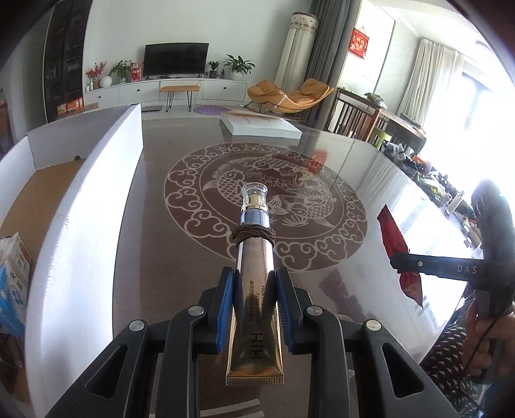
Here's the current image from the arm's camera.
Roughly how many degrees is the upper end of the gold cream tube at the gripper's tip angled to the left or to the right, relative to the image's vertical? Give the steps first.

Ends: upper <255, 182>; lower <254, 386>
Result: 1° right

